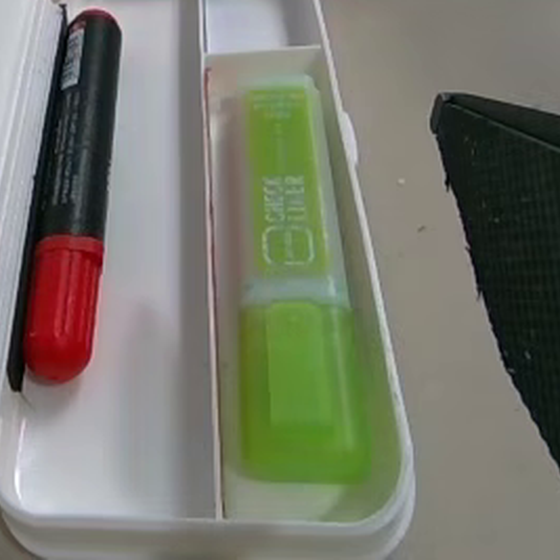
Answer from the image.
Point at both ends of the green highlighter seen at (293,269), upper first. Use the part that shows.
(277,77) and (309,483)
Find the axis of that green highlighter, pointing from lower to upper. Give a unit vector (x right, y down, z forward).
x=-0.04, y=-0.84, z=0.55
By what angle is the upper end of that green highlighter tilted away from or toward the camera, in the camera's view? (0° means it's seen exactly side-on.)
36 degrees away from the camera
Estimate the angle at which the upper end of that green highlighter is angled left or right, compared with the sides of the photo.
5 degrees left
